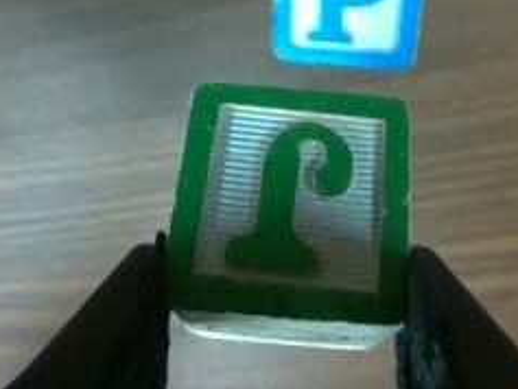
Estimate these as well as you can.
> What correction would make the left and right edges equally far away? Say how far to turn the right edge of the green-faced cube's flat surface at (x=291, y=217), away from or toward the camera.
0 degrees
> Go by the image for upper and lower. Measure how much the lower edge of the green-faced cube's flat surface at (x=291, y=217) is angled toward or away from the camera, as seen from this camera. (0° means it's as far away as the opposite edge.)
Toward by 16 degrees
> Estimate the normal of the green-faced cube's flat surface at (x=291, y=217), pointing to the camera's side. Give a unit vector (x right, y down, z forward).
x=-0.03, y=-0.30, z=-0.95
